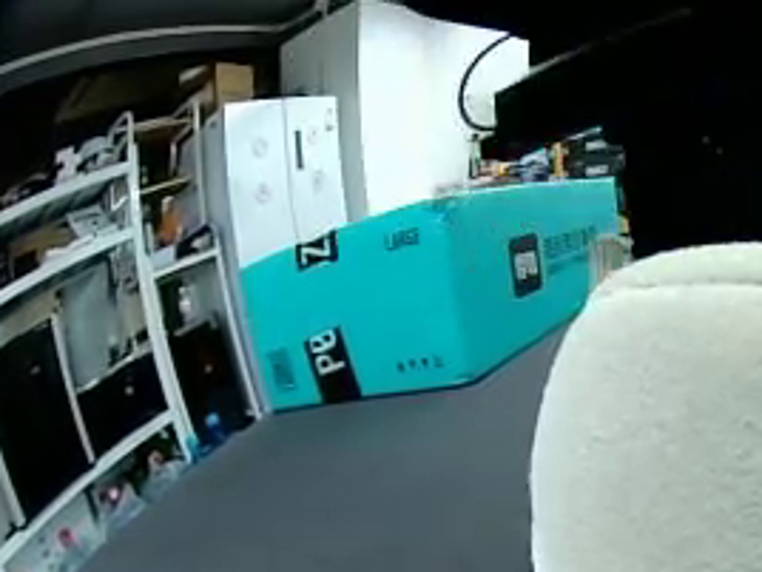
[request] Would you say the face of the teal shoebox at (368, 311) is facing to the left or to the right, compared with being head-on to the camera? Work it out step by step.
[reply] Normal (right, down, forward): (-0.62, 0.22, -0.75)
Result: To the left
